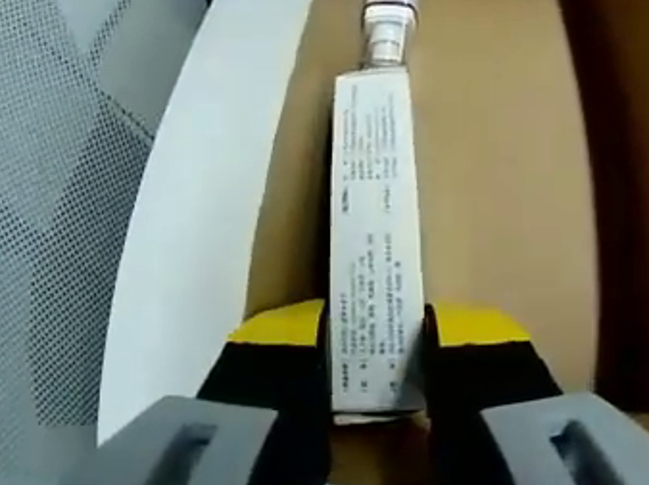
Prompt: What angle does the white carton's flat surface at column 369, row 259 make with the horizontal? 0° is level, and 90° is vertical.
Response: 6°

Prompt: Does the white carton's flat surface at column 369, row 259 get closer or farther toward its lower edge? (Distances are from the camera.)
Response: closer

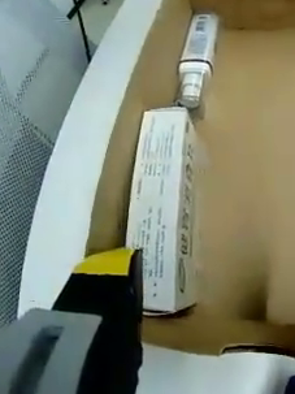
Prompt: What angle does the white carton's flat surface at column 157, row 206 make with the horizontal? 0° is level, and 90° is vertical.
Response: 2°

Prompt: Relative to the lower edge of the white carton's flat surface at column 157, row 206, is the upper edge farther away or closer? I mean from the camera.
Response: farther away

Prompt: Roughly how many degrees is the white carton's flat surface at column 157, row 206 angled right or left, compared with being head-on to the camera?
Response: left by 16°

